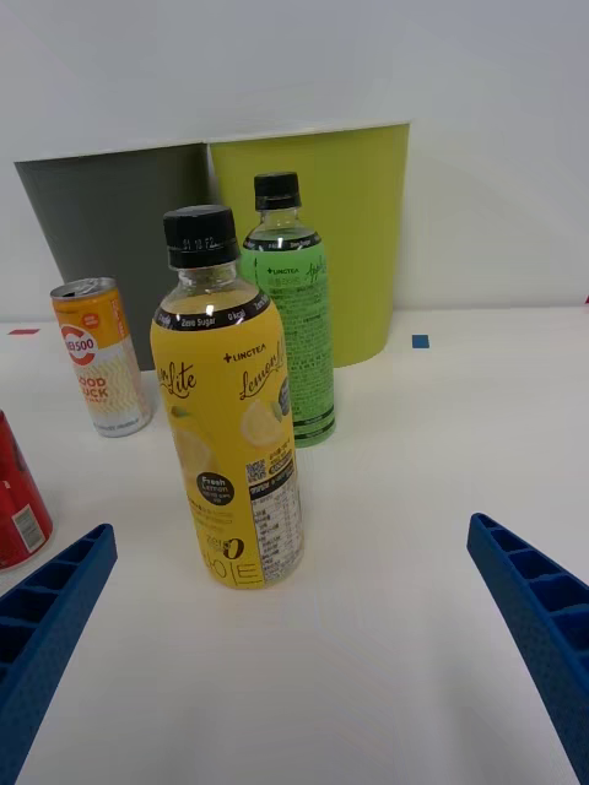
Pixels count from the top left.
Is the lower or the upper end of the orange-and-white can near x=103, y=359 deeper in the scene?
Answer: lower
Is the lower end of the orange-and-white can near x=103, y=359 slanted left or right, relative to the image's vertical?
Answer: right
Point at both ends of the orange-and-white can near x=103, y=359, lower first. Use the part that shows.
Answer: x=126, y=434 and x=80, y=279
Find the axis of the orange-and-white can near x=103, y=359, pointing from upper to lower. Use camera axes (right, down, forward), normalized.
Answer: x=0.08, y=0.87, z=0.48
